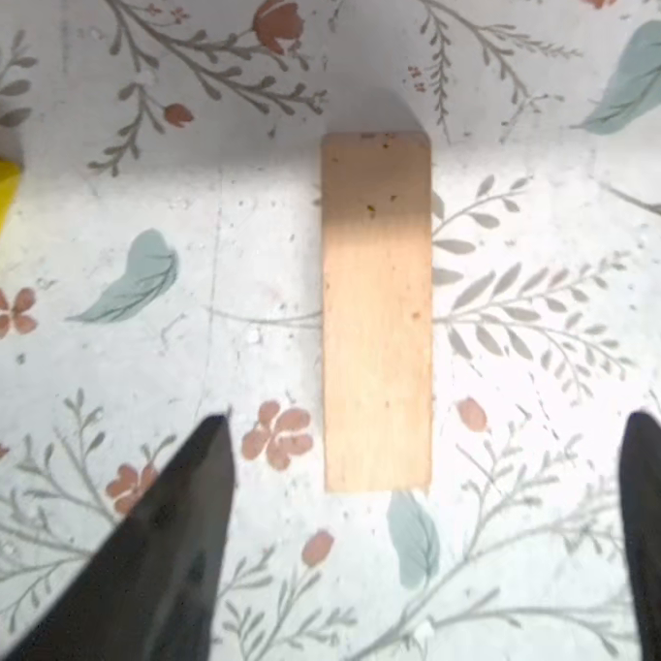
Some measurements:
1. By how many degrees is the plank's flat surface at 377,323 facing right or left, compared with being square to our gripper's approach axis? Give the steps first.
Normal (right, down, forward): [-0.06, 0.40, -0.91]
Fingers: [0.10, -0.72, 0.69]
Result: 4 deg right
